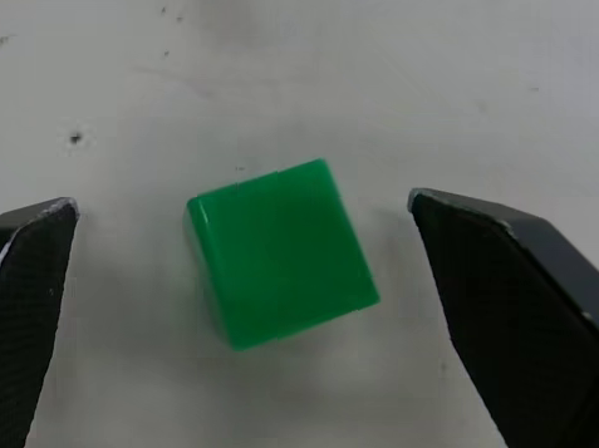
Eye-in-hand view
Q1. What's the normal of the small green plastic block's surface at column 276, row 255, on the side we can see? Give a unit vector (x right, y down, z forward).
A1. [0.25, -0.23, -0.94]

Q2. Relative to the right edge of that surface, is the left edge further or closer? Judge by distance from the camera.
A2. Closer

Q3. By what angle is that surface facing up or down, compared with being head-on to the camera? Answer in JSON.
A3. {"direction": "up", "degrees": 10}

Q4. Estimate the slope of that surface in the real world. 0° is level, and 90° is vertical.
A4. 1 deg

